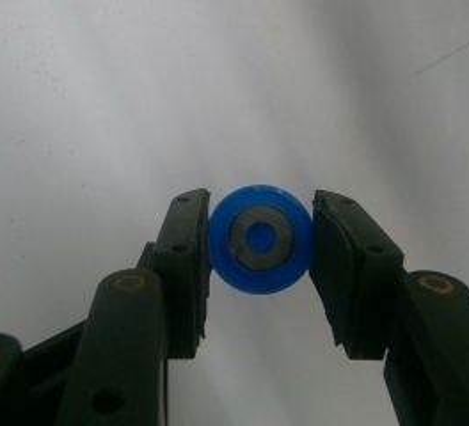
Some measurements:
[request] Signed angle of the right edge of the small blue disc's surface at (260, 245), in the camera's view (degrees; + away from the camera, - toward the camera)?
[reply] 4
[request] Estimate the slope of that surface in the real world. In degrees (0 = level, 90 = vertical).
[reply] 3°.
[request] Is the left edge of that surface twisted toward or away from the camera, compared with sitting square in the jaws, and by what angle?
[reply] Away by 1°.
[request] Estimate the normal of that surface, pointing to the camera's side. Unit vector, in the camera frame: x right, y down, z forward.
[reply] x=0.00, y=0.06, z=-1.00
